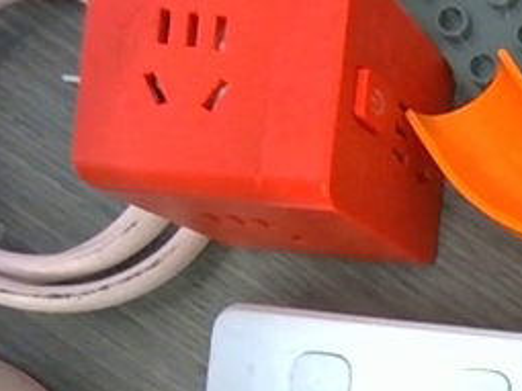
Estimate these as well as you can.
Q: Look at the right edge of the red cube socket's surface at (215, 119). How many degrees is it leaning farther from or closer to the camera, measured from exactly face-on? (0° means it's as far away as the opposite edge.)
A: closer to the camera by 35°
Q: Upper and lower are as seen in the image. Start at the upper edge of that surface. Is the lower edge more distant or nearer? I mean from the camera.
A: nearer
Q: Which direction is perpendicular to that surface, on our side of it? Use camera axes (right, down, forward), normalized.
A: x=-0.52, y=-0.28, z=-0.81
